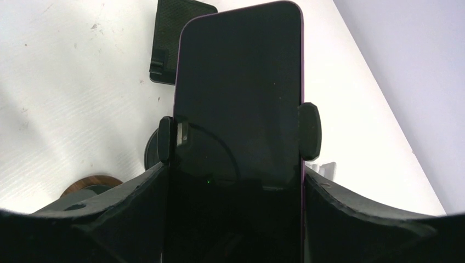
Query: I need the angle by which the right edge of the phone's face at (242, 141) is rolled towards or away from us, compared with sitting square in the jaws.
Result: Towards by 19°.
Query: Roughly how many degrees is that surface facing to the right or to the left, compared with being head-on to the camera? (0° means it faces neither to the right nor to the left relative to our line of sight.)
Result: Left by 17°.
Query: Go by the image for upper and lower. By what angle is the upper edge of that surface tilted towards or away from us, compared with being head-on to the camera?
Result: Away by 6°.
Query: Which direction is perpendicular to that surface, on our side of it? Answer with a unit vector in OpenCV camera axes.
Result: x=-0.34, y=-0.15, z=-0.93
